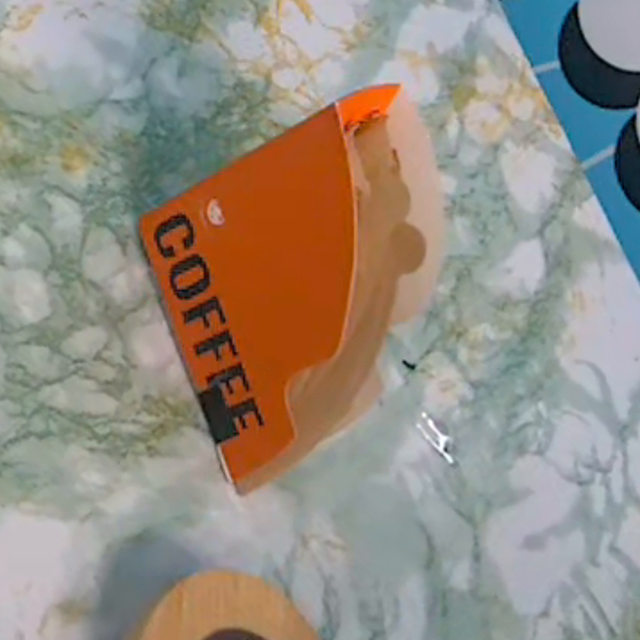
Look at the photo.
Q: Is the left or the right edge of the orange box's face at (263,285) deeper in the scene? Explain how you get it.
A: Normal (right, down, forward): [-0.57, 0.18, -0.80]
Result: the left edge
